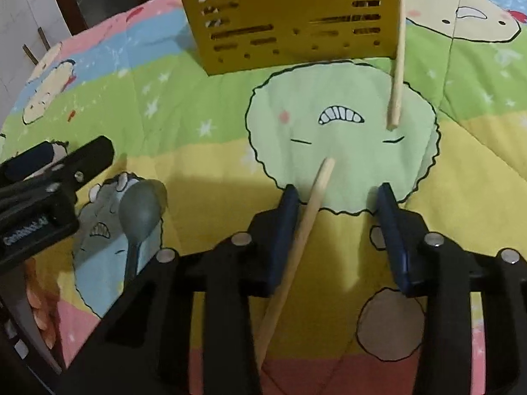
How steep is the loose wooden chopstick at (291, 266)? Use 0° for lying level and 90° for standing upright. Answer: 1 degree
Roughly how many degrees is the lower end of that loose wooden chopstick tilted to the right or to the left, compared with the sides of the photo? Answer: 20 degrees left
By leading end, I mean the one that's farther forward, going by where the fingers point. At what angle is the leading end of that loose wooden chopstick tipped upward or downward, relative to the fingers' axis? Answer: 37 degrees up
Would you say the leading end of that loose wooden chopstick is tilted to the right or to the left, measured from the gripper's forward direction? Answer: right
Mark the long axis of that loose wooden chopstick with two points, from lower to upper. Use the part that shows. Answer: (252, 370) and (330, 157)
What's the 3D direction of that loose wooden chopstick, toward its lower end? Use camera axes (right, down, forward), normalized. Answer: [-0.40, 0.88, -0.25]
